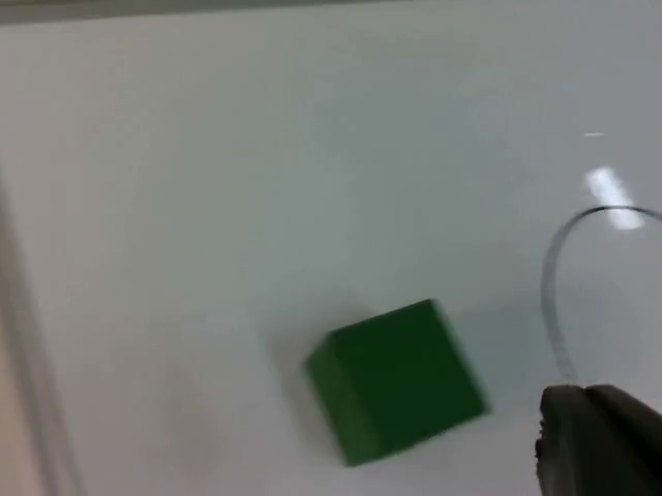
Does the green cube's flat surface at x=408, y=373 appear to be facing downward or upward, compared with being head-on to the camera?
Up
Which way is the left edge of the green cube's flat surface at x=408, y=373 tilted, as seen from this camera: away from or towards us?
Towards
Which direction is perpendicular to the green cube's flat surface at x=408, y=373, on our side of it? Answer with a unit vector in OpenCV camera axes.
[0.20, -0.45, -0.87]
